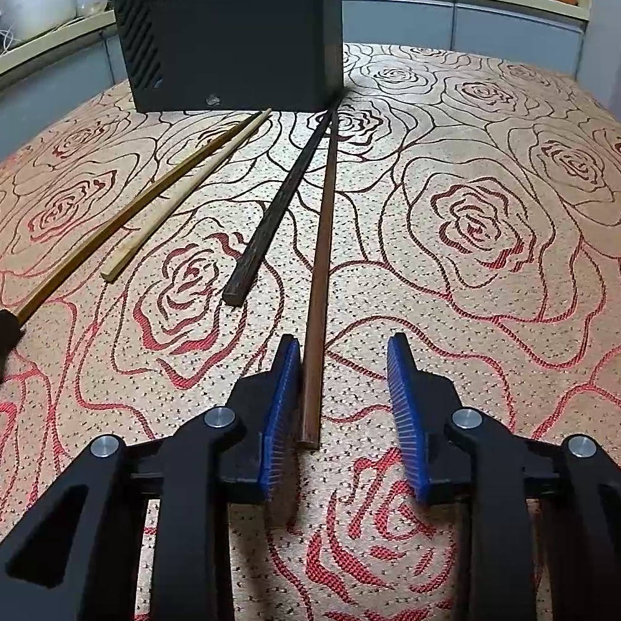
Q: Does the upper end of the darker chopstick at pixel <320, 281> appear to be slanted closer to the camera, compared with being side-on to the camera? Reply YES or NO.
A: NO
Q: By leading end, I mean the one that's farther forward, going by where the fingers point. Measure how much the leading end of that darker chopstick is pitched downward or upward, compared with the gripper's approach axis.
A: Up by 27 degrees
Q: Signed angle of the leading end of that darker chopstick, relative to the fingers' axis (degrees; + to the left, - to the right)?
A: -1
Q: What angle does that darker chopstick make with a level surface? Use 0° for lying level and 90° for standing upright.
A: 1 degree
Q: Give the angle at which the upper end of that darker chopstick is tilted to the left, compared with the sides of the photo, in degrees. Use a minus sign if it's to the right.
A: -5
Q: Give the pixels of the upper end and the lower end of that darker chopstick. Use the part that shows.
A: <336, 112> and <307, 449>
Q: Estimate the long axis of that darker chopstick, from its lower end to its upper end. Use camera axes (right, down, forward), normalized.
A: [0.08, -0.77, 0.64]
